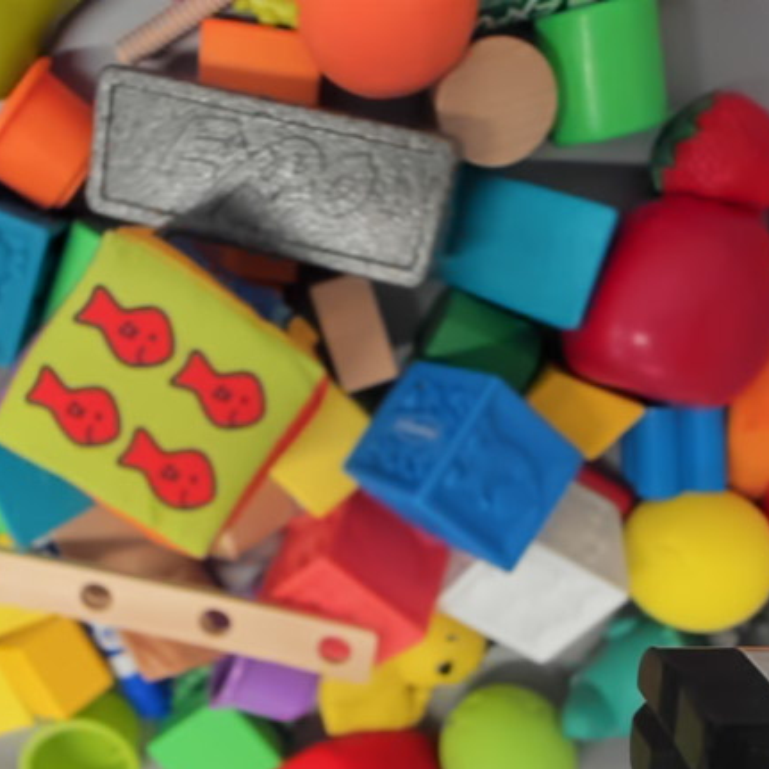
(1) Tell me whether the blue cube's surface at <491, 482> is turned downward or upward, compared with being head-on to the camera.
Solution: down
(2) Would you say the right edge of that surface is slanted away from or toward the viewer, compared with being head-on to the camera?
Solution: away
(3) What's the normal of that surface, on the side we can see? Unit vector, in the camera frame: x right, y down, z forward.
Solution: [0.50, 0.15, -0.85]
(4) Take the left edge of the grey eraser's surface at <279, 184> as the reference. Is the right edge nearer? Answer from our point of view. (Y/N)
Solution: Y
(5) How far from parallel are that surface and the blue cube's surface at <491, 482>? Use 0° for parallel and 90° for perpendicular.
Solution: 36 degrees
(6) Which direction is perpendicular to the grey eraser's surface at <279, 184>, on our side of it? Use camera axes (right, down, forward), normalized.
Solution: [-0.11, 0.28, -0.95]
